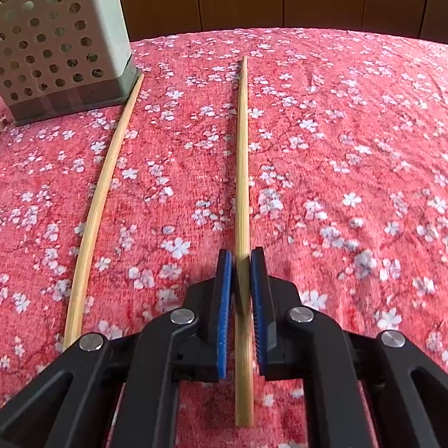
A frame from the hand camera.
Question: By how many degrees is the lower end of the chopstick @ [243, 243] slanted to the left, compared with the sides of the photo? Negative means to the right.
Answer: 0

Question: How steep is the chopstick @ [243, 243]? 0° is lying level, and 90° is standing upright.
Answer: 0 degrees

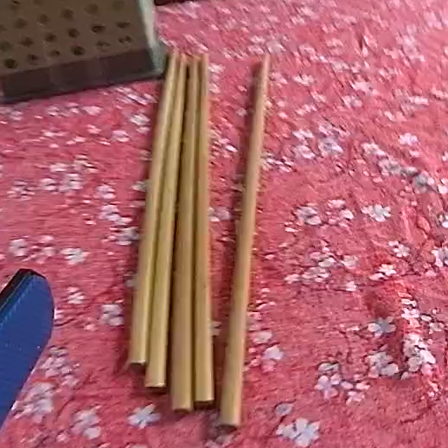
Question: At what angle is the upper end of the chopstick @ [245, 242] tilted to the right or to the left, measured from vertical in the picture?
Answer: 6 degrees to the right

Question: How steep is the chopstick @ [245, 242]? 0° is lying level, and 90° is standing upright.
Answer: 1 degree

